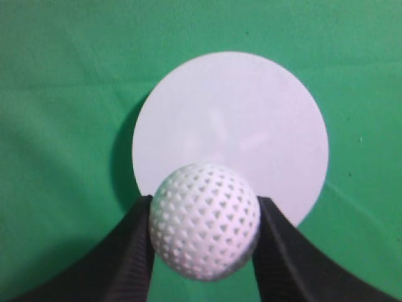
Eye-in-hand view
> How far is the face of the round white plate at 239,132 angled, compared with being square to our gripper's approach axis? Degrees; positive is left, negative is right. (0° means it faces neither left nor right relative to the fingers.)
2
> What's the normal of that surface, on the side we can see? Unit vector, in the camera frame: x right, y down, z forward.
x=-0.04, y=0.03, z=-1.00
